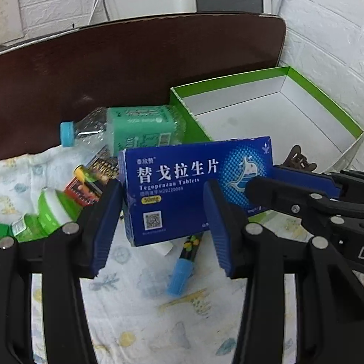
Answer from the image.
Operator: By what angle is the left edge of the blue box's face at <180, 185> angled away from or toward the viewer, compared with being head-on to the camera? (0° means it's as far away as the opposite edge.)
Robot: toward the viewer by 25 degrees
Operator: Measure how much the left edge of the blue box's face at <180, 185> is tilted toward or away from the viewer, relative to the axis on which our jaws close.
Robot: toward the viewer by 20 degrees
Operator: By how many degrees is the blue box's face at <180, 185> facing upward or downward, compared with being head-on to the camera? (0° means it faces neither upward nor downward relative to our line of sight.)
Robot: downward by 6 degrees
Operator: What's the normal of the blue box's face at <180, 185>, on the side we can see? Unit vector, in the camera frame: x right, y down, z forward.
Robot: [0.42, 0.08, -0.90]
